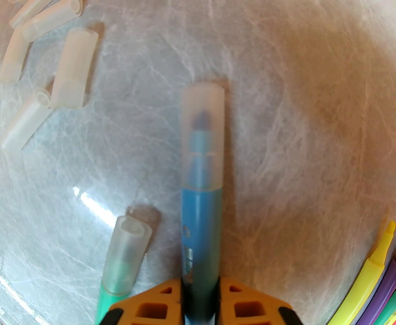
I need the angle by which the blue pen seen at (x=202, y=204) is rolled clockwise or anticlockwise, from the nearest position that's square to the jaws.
clockwise by 2°
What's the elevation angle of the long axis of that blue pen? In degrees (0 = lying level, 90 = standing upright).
3°
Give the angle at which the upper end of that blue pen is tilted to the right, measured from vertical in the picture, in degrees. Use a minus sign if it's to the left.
2
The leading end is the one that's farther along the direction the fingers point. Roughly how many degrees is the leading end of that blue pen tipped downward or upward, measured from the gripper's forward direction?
up by 68°
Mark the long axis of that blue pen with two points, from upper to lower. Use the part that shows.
(x=204, y=82) and (x=198, y=324)
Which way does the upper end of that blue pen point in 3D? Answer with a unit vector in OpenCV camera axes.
[0.02, -1.00, -0.03]
